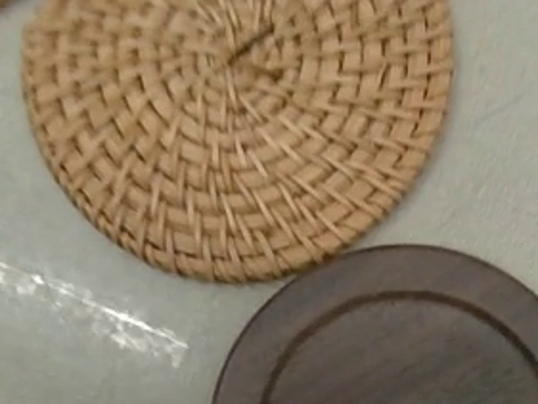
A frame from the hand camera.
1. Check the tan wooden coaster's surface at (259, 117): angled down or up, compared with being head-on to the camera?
up
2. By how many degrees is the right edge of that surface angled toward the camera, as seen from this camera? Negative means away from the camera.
7
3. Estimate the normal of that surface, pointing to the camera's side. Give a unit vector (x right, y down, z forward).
(-0.10, -0.30, -0.95)
